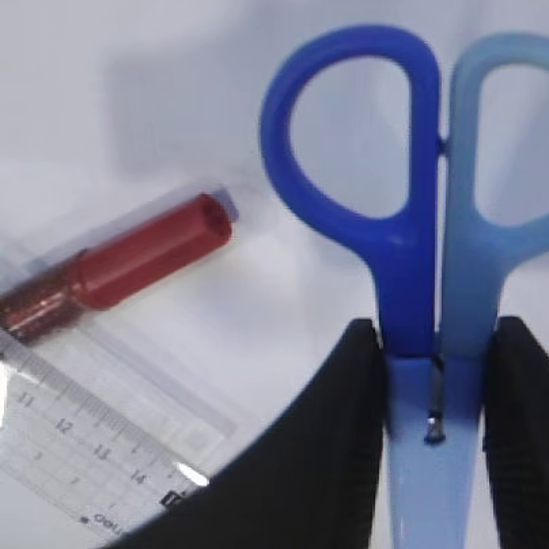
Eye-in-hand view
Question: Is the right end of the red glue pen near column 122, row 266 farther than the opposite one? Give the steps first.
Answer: Ends: right column 226, row 211; left column 3, row 329
Axis, left to right (right, down, forward): x=0.82, y=-0.43, z=-0.37
Result: No.

